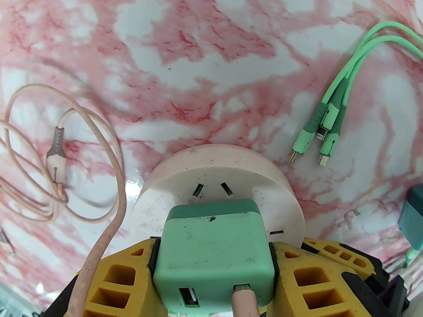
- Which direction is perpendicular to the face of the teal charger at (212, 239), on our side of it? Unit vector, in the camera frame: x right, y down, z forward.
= [-0.13, -0.92, -0.36]
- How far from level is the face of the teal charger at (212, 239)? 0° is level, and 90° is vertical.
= 89°
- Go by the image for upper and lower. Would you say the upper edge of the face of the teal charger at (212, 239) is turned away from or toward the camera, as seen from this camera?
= Away
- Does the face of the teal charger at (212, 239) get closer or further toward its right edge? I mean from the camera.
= Closer
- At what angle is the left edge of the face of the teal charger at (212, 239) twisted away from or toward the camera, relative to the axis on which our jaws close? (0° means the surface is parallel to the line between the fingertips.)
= Away by 8°
